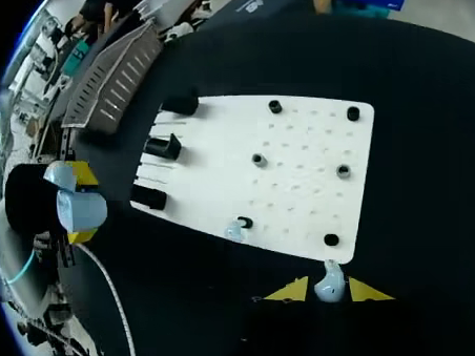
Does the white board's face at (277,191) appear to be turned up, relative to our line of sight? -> Yes
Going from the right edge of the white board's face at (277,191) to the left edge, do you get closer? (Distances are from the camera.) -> No
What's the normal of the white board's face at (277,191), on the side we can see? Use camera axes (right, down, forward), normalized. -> [-0.46, -0.26, -0.85]
